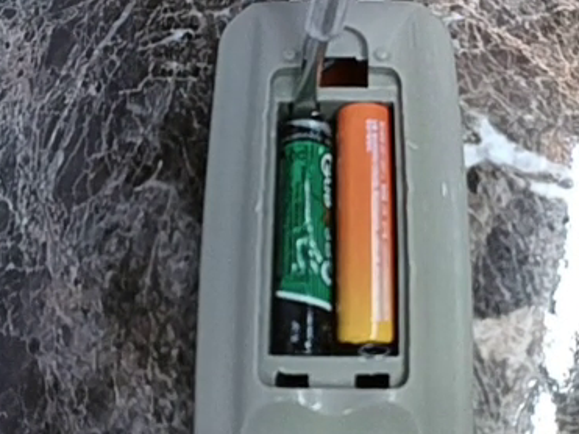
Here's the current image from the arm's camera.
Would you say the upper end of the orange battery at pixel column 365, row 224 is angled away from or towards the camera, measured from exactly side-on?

away from the camera

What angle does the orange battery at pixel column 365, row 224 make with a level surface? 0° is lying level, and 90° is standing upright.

2°

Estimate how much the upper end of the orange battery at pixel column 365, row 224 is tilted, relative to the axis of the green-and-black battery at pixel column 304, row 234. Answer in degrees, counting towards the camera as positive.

0

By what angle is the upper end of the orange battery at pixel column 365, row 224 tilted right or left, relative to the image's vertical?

left by 1°

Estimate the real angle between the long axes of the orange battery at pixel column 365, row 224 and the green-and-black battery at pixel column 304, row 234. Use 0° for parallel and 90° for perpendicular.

1°

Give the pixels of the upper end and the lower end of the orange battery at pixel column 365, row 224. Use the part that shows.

column 362, row 103 and column 366, row 345

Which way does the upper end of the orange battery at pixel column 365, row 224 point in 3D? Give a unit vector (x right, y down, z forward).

x=0.02, y=-0.96, z=0.27

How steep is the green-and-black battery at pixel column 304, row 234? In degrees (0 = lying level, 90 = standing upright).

2°

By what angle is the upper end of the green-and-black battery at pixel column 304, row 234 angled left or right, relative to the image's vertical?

0°

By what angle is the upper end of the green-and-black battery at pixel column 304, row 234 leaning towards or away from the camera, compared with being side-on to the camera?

away from the camera by 15°

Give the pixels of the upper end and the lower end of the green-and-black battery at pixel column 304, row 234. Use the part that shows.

column 305, row 114 and column 303, row 355

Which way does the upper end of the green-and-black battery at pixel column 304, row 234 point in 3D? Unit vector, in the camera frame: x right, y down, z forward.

x=0.01, y=-0.96, z=0.27

